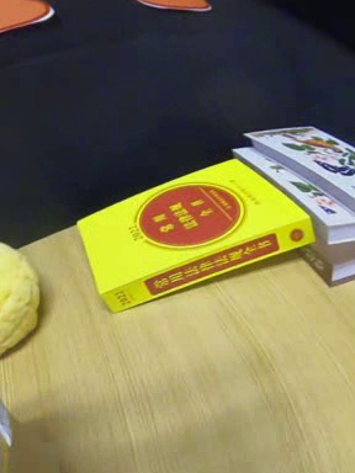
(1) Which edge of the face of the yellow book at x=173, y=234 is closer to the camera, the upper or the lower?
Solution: the lower edge
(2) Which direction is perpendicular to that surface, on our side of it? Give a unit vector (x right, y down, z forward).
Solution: x=-0.31, y=-0.73, z=-0.62
